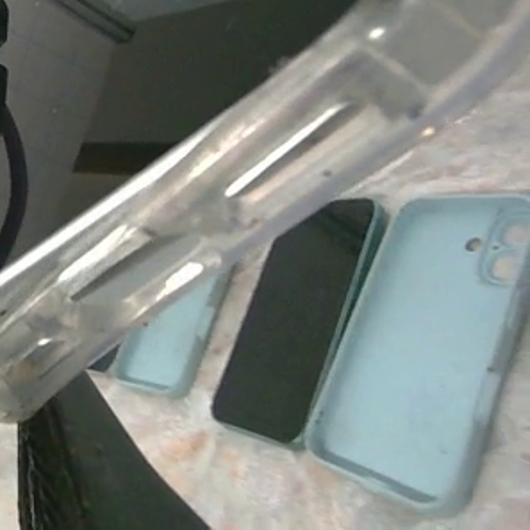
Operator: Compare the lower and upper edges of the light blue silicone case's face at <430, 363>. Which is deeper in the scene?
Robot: Upper
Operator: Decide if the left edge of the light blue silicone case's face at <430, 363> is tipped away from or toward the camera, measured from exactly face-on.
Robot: Away
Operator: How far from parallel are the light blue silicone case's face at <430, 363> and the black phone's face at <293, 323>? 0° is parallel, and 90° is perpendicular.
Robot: 1°
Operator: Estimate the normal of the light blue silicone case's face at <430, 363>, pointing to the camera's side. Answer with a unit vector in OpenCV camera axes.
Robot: (-0.63, -0.48, -0.61)
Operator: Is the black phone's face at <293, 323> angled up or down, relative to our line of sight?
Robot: Up
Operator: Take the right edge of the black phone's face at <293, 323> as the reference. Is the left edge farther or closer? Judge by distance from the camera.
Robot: Farther
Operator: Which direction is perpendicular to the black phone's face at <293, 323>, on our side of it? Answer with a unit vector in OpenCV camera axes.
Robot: (-0.65, -0.48, -0.60)
